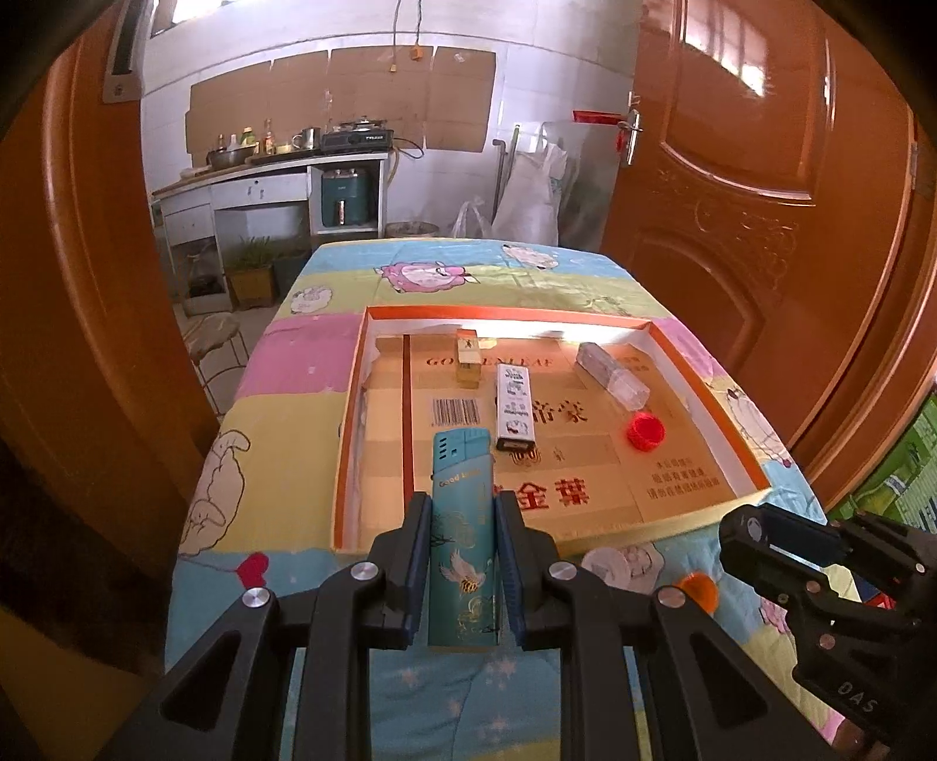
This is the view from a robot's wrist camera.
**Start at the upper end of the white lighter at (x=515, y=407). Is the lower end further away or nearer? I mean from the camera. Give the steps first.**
Ends: lower (x=516, y=452); upper (x=513, y=363)
Axis, upper to lower (right, down, forward): x=-0.07, y=0.65, z=-0.76
Result: nearer

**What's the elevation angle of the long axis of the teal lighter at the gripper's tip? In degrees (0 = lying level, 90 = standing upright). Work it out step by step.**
Ends: upper (x=457, y=428); lower (x=466, y=648)
Axis, lower to upper (right, down, forward): x=-0.05, y=-0.78, z=0.62
Up: x=0.10, y=-0.78, z=-0.62
Result: 12°

